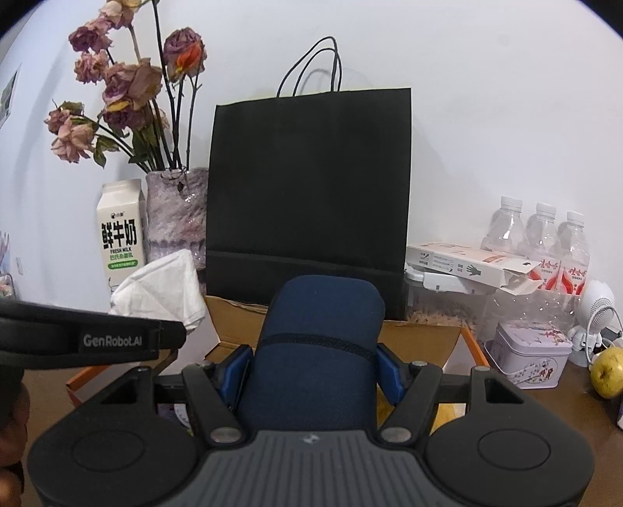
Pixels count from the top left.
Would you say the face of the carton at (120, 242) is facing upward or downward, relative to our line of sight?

Down

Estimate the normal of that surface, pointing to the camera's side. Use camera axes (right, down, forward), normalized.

x=0.37, y=0.19, z=-0.91

